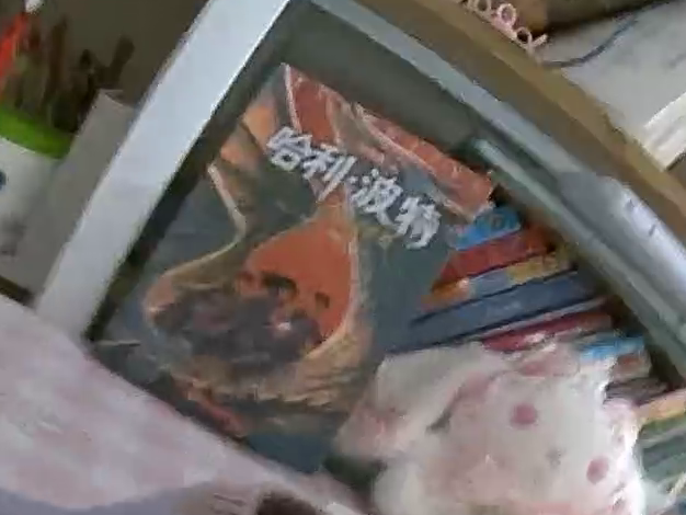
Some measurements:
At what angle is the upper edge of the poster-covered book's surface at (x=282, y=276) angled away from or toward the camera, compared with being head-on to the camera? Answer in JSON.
{"direction": "away", "degrees": 10}
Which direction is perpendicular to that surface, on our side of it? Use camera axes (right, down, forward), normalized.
[0.07, -0.20, -0.98]
